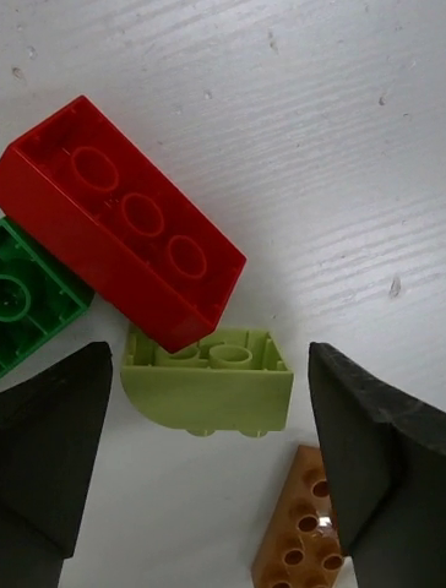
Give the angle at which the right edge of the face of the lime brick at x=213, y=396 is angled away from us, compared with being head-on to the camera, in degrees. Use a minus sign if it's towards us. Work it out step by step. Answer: Normal (right, down, forward): [0.12, 0.29, -0.95]
Result: 7
